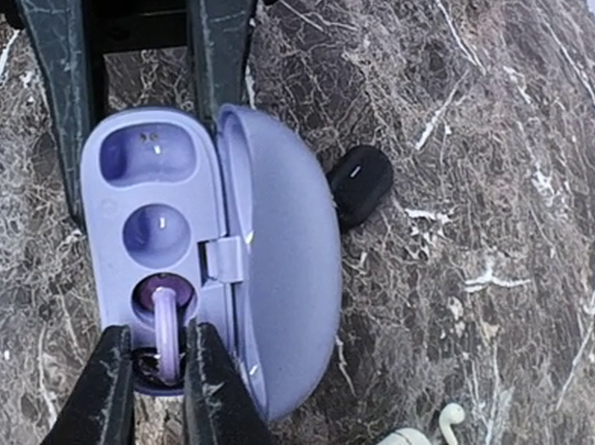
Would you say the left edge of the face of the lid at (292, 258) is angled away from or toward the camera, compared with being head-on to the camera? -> Toward.
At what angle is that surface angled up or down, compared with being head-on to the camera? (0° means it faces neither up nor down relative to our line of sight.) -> 5 degrees down.
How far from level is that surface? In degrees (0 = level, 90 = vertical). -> 23 degrees.
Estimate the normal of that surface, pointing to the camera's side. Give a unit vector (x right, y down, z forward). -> x=0.18, y=0.02, z=-0.98
